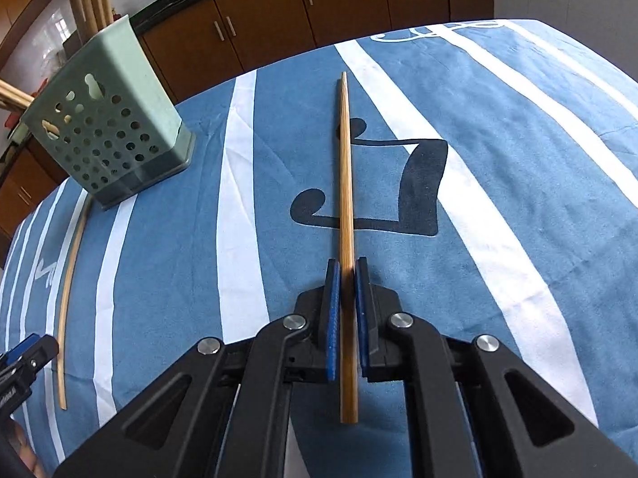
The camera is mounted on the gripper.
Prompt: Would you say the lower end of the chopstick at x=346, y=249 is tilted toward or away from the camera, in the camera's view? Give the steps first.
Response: Ends: lower x=350, y=423; upper x=343, y=72
Axis, upper to lower (right, down, forward): x=-0.04, y=0.87, z=-0.49
Result: toward

